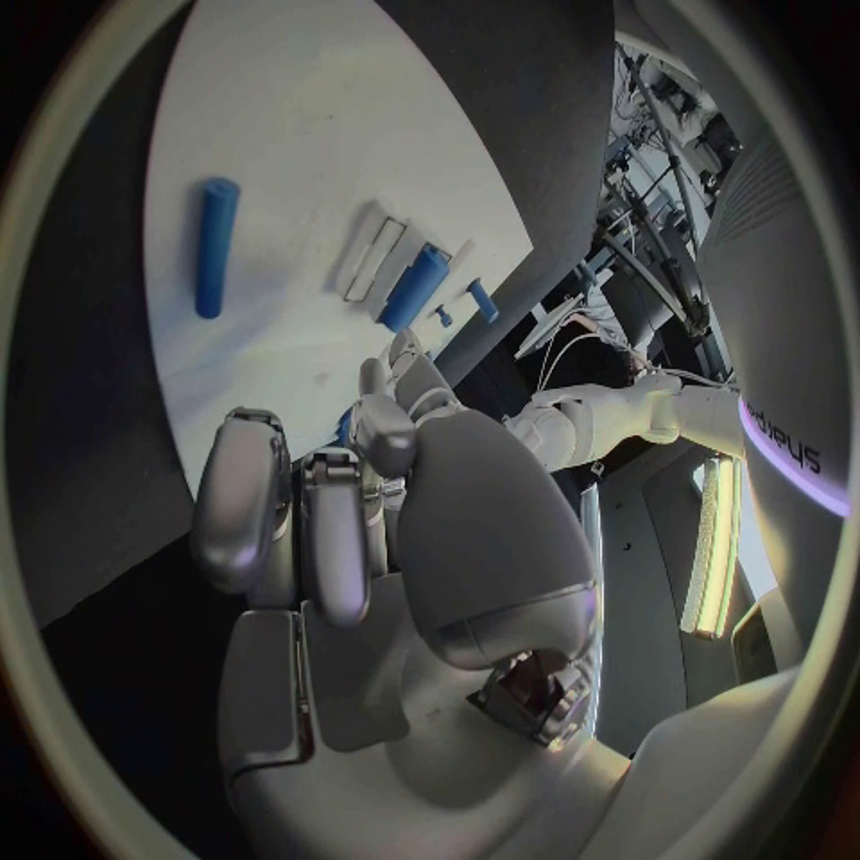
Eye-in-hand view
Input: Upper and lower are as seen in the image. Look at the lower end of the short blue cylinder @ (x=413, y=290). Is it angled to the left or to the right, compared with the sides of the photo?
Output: left
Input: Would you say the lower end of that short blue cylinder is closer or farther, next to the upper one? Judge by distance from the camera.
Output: farther
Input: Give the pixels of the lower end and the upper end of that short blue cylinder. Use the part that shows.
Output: (x=386, y=327) and (x=442, y=253)
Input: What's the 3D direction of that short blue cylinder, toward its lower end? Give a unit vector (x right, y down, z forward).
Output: [-0.67, 0.45, 0.59]
